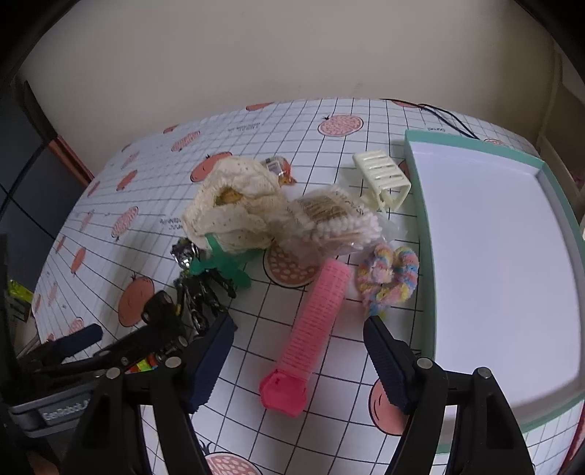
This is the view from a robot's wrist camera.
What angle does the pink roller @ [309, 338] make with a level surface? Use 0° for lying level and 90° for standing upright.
3 degrees

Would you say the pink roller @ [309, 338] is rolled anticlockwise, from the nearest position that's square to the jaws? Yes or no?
no

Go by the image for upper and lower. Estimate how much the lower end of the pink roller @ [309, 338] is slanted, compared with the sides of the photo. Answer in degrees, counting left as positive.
23

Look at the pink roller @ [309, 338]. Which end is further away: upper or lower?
upper

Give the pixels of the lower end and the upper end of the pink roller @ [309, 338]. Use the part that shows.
[275, 412] and [339, 261]

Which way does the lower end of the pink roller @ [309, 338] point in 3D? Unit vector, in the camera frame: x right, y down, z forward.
x=-0.40, y=0.78, z=-0.49

